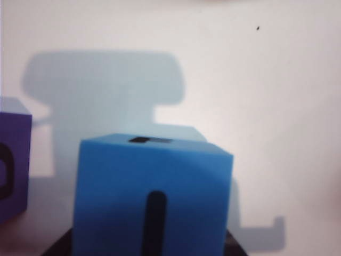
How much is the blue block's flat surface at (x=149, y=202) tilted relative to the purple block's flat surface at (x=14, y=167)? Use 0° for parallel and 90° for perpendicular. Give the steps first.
Normal (right, down, forward): [0.01, 0.02, -1.00]
Other normal: [1.00, 0.06, 0.02]
Result: 90 degrees
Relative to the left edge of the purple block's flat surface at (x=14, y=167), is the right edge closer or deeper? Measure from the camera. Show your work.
Normal (right, down, forward): [1.00, 0.06, 0.02]
Result: deeper
